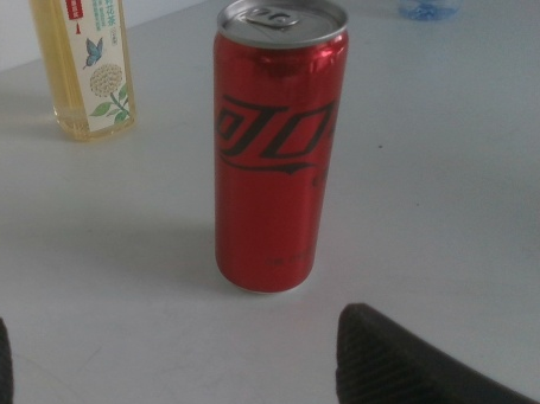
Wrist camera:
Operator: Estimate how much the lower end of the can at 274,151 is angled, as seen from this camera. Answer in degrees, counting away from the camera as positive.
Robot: 38
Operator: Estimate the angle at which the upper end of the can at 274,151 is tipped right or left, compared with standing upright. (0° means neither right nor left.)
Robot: 2 degrees right
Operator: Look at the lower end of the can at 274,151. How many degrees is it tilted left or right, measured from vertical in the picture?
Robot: 6 degrees left
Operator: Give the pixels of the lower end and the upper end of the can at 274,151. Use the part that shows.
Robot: 260,292 and 289,0
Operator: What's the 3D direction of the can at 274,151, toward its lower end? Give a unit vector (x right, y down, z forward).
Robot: (-0.07, 0.76, 0.65)
